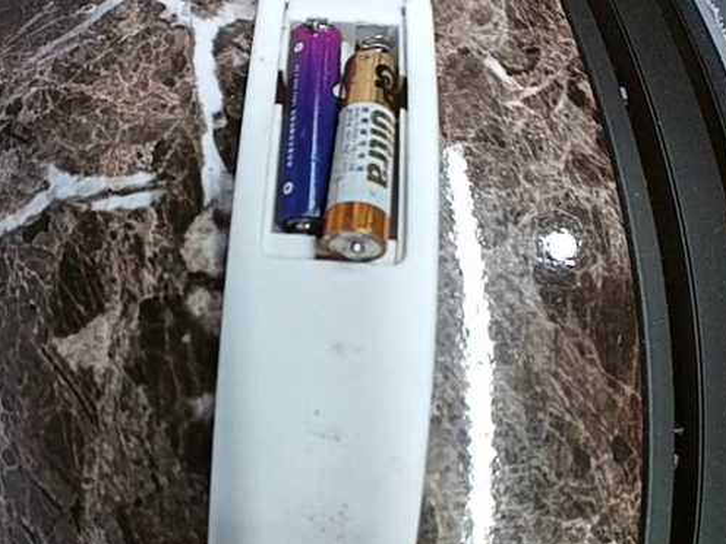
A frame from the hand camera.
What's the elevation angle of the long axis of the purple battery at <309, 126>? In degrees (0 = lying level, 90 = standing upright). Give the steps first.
Ends: upper <319, 20>; lower <299, 232>
Axis, lower to upper (right, down, forward): x=0.07, y=-0.97, z=0.25
Up: x=0.07, y=-0.23, z=-0.97
Result: 0°
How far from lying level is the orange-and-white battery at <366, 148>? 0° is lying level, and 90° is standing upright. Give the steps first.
Ends: lower <354, 261>; upper <375, 34>
Axis, upper to lower (right, down, forward): x=-0.10, y=0.93, z=-0.35
Up: x=0.07, y=-0.23, z=-0.97
Result: 7°
